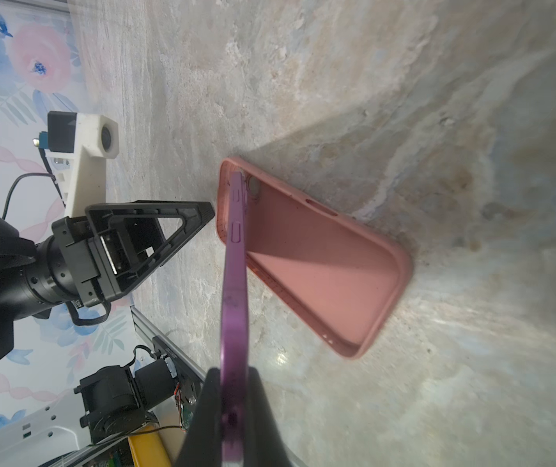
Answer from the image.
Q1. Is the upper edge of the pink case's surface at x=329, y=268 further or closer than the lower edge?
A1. Closer

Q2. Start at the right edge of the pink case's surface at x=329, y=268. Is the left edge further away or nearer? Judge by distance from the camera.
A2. Further away

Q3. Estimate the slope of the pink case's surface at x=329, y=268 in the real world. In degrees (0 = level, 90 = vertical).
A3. 1°

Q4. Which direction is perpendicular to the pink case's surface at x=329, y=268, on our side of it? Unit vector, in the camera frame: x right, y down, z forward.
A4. [-0.69, 0.21, -0.69]

